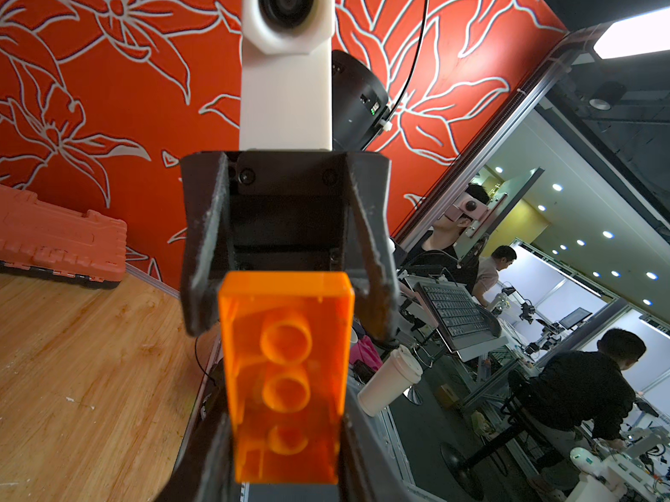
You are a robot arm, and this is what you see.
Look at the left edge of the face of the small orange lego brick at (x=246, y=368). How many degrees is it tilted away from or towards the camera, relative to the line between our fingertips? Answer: 1° towards the camera
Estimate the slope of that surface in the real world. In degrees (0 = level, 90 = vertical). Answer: 83°
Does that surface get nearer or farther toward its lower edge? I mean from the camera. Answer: Farther
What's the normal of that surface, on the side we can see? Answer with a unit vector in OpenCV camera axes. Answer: x=0.18, y=0.29, z=-0.94
